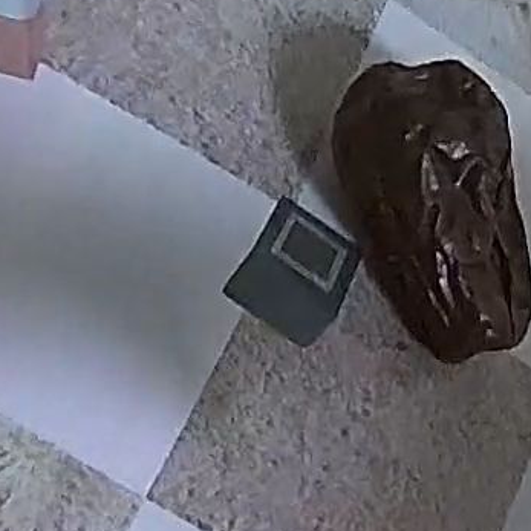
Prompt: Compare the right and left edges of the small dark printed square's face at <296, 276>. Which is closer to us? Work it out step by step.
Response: Normal (right, down, forward): x=0.34, y=-0.33, z=-0.88
Result: The left edge

